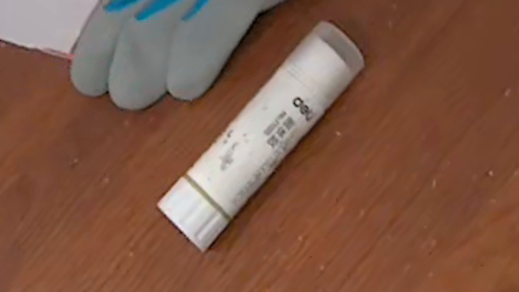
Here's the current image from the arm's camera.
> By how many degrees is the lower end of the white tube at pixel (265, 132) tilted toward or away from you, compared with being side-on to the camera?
7 deg toward me.
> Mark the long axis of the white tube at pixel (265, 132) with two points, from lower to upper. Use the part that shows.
(181, 230) and (346, 36)
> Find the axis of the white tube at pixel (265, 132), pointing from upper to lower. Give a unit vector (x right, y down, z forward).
(-0.67, 0.74, -0.11)
